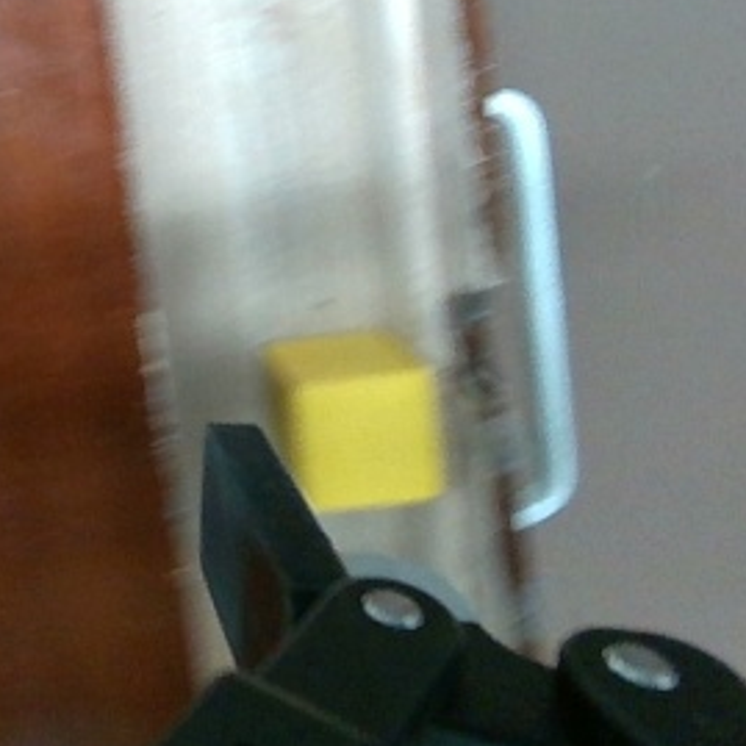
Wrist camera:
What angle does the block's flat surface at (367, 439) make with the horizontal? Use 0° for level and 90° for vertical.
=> 13°
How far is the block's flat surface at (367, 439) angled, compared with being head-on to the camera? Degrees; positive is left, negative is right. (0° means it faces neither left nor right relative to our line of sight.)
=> -4
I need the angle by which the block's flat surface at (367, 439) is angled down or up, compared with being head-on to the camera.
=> 23° down
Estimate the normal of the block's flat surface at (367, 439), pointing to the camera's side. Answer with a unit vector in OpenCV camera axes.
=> (0.08, 0.33, -0.94)
